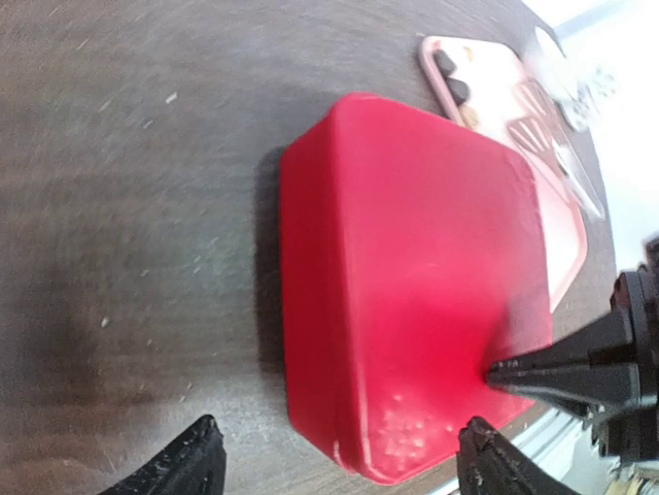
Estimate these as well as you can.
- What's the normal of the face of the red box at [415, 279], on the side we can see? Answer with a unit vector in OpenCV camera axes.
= [0.48, -0.17, -0.86]
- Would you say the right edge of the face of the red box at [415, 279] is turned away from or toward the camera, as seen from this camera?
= Away.
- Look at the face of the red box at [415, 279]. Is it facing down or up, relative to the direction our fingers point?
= Up.
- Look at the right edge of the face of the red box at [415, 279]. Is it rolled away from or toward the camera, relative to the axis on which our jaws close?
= Away.
